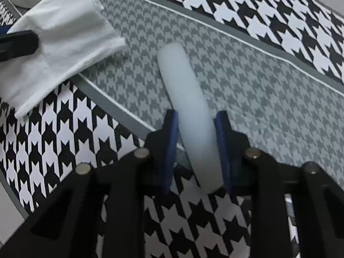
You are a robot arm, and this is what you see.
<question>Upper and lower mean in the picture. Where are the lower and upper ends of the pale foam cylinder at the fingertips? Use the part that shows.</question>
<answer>[216, 191] and [170, 43]</answer>
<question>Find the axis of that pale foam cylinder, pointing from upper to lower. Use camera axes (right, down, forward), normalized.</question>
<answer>x=0.24, y=0.94, z=-0.24</answer>
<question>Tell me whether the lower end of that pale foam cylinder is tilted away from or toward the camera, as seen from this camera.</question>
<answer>toward</answer>
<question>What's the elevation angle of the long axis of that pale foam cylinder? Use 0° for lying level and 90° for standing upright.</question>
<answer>2°</answer>
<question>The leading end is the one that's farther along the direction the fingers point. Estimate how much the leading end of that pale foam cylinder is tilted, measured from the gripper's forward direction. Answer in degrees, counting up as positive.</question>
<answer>44</answer>
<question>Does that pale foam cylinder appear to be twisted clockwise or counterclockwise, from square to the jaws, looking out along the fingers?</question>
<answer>counterclockwise</answer>
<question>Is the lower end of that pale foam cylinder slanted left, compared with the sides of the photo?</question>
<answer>no</answer>
